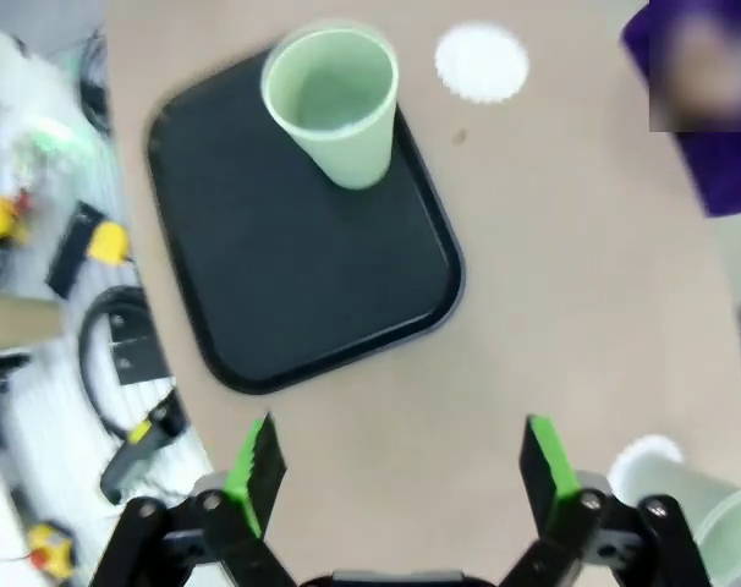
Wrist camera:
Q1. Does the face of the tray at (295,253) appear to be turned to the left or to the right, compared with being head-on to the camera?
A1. left

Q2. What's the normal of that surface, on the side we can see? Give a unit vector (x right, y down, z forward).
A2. (-0.09, -0.05, -0.99)

